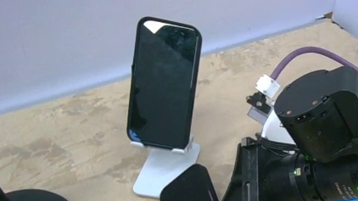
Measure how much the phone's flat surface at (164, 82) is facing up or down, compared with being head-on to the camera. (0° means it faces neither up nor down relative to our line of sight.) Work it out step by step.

Normal (right, down, forward): (-0.23, -0.06, -0.97)
Result: up by 6°

